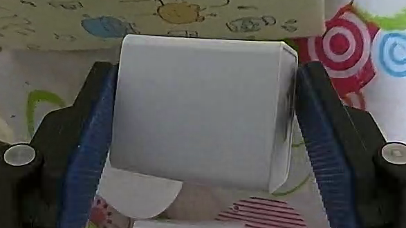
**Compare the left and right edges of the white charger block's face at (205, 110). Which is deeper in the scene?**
left

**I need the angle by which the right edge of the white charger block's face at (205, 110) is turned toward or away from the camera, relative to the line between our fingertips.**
toward by 19 degrees

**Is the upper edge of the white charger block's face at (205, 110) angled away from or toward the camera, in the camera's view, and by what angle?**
toward by 2 degrees

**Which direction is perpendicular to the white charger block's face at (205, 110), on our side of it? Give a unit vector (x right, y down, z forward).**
x=-0.33, y=0.04, z=-0.94

